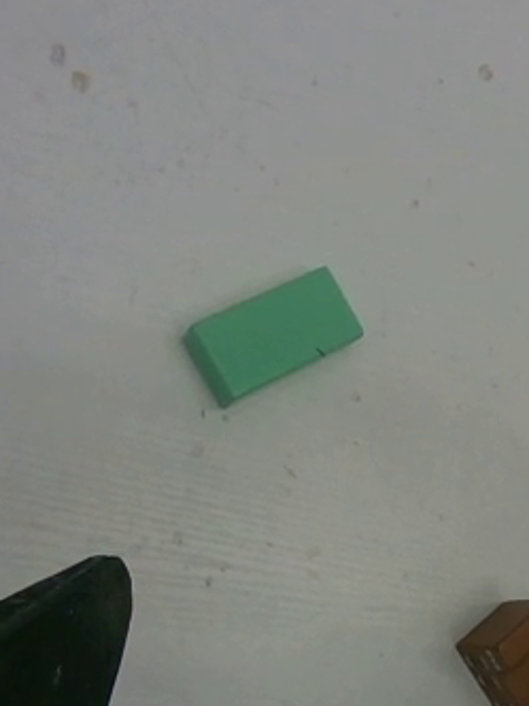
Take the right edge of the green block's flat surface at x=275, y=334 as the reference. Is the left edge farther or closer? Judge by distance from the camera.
Closer
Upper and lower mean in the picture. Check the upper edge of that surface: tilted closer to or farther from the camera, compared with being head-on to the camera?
Farther
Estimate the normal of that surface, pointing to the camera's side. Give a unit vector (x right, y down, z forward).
x=0.30, y=-0.29, z=-0.91
